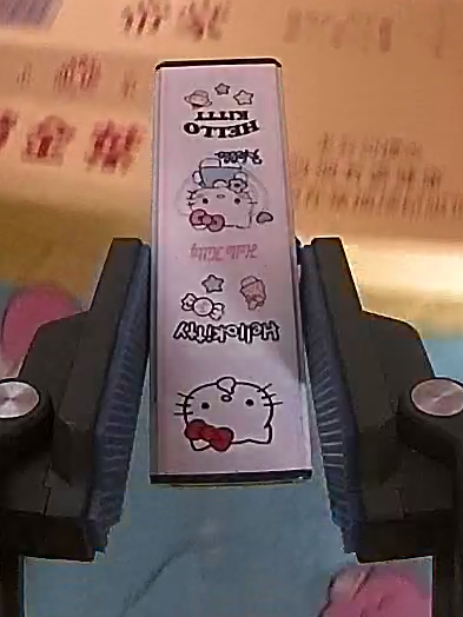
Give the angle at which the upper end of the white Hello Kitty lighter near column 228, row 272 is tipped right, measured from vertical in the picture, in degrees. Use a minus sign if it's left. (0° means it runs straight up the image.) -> -2
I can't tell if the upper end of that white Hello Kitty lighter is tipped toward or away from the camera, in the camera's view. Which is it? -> Away from the camera
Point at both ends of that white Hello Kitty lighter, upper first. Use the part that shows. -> column 221, row 58 and column 237, row 484
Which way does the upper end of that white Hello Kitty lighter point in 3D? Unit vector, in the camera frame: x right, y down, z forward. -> (-0.04, -0.96, 0.27)
